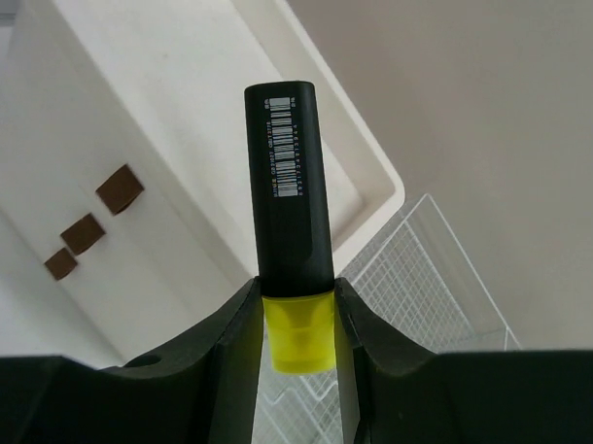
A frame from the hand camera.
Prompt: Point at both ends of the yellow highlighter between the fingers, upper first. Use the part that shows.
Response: (280, 82) and (305, 373)

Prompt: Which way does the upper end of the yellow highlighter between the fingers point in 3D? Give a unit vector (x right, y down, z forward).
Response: x=-0.09, y=-0.99, z=-0.06

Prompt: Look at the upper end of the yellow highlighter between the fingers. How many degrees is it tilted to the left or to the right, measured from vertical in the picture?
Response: To the left by 5 deg

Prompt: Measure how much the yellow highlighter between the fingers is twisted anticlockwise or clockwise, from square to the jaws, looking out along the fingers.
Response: Anticlockwise by 6 deg

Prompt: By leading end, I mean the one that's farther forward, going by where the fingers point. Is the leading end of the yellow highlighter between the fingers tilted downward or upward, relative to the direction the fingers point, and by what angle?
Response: Upward by 46 deg

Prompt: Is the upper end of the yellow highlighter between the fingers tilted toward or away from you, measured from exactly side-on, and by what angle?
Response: Toward me by 5 deg

